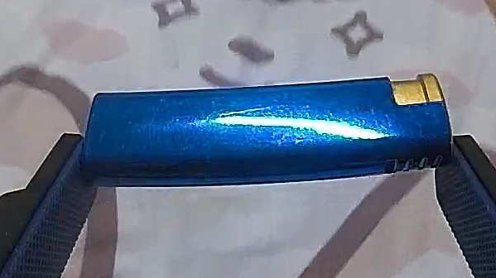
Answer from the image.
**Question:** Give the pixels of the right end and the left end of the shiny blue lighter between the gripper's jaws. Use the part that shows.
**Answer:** <450, 120> and <77, 140>

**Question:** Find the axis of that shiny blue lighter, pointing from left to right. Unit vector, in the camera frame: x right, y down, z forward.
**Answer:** [1.00, -0.05, -0.07]

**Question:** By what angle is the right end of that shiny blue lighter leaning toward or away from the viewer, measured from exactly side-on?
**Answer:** 3 degrees toward.

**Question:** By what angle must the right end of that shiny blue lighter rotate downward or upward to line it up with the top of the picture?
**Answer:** Turn it 3 degrees down.

